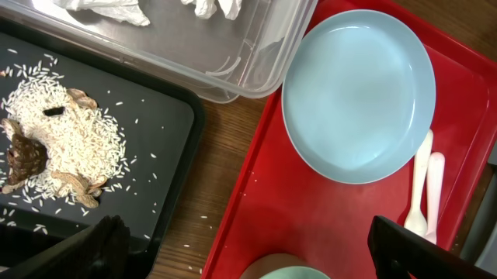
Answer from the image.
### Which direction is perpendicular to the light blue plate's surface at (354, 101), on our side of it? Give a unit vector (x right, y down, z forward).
(0.19, 0.11, -0.98)

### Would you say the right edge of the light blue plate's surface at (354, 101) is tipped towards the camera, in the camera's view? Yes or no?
No.

